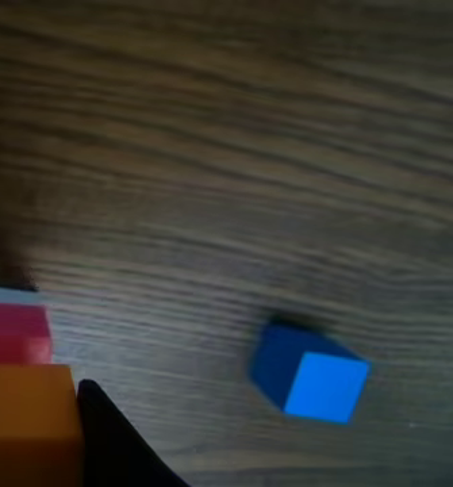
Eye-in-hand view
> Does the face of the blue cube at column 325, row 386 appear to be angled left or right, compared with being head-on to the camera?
Right.
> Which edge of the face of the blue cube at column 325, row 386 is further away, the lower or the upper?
Lower.
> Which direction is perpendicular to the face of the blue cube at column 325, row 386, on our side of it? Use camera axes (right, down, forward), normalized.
(0.43, 0.19, -0.88)
